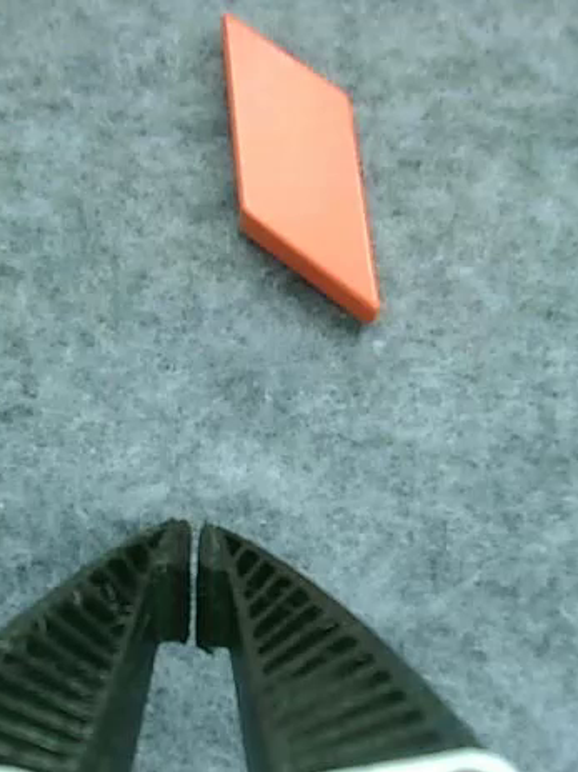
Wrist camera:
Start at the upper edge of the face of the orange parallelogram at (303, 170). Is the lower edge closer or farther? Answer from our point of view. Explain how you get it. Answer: Normal (right, down, forward): (0.07, -0.28, -0.96)
Result: Closer
